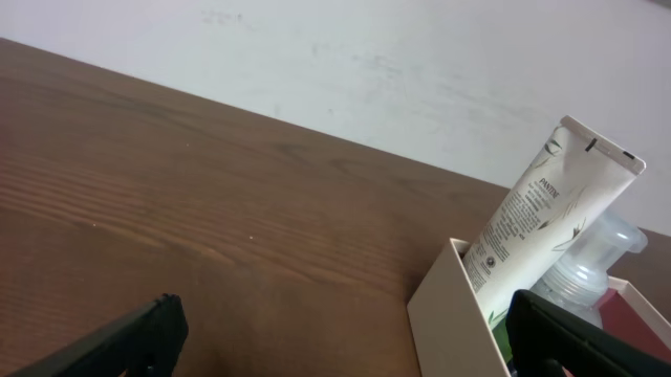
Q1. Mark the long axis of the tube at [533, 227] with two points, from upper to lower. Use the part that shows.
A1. [609, 134] and [467, 308]

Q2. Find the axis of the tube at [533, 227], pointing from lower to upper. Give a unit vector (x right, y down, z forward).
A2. [0.42, -0.82, -0.39]

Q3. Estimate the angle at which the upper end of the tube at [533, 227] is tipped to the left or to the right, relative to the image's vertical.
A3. 39 deg right

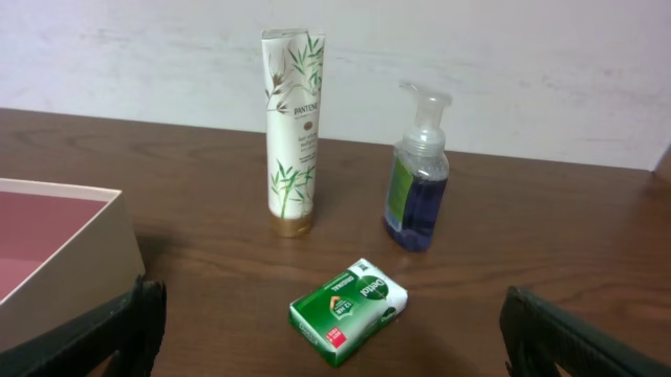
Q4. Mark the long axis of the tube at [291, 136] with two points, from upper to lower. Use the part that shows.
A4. [294, 28] and [288, 236]

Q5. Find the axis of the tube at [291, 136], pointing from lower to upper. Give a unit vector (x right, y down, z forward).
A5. [0.08, -0.88, -0.47]

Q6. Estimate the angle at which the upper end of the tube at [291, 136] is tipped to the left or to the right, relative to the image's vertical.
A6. 1 deg right

